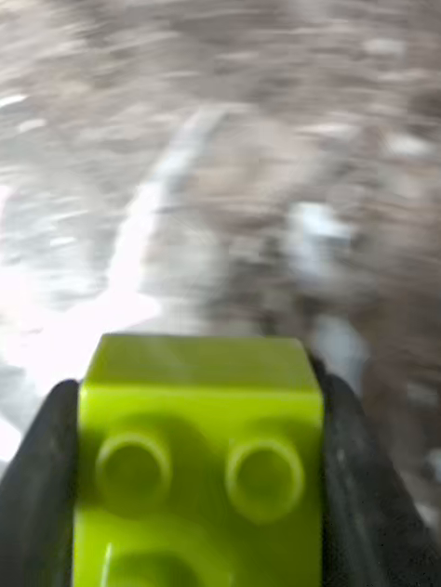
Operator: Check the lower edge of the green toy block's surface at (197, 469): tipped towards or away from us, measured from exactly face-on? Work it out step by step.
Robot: Normal (right, down, forward): [0.08, 0.21, -0.97]
Result: Away
